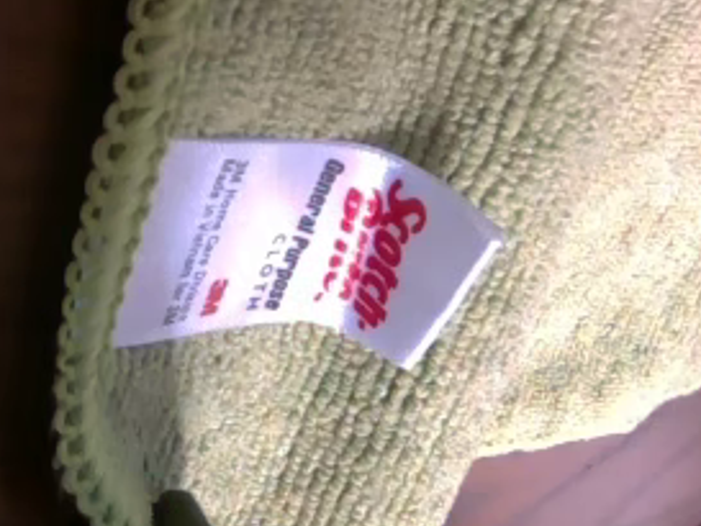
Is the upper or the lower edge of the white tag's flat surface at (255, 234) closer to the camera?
Upper.
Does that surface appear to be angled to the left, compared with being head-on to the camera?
No.
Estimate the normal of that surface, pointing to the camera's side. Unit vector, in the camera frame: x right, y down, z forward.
x=0.67, y=0.51, z=-0.54
